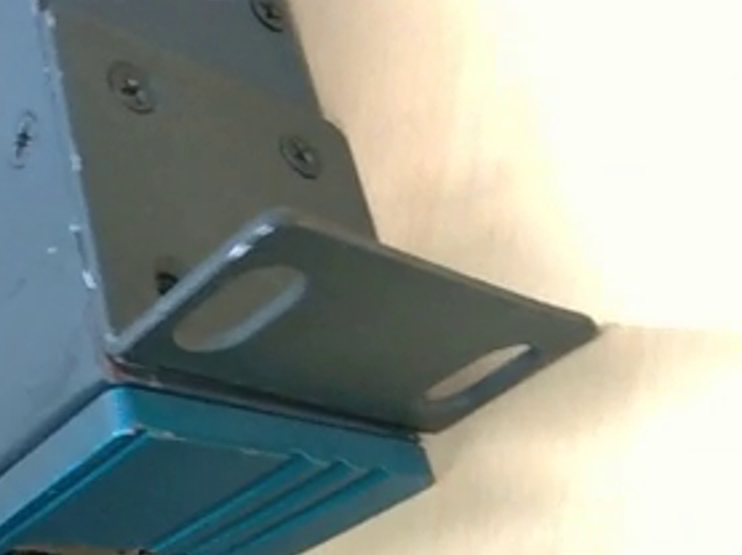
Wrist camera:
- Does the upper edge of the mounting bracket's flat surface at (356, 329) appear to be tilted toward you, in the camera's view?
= yes
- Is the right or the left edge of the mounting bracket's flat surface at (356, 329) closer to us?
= left
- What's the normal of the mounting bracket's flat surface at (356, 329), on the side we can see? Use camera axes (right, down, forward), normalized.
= x=0.31, y=0.79, z=-0.53
